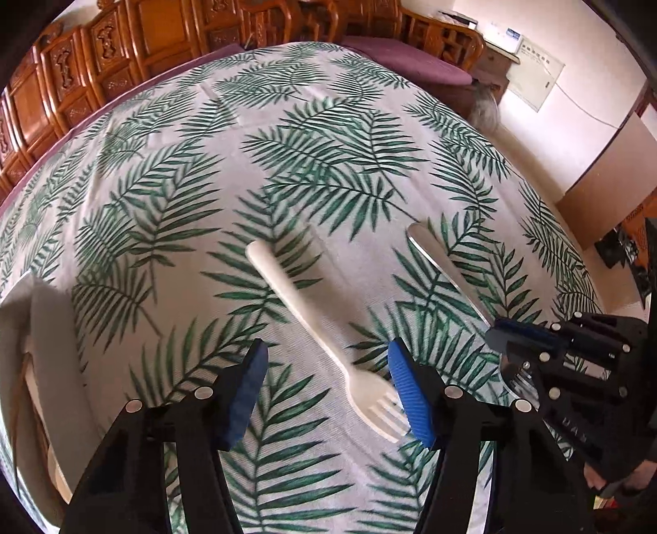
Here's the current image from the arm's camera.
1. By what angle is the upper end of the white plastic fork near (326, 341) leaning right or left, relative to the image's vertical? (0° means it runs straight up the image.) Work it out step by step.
Ends: upper (250, 242); lower (406, 436)
Result: left by 39 degrees
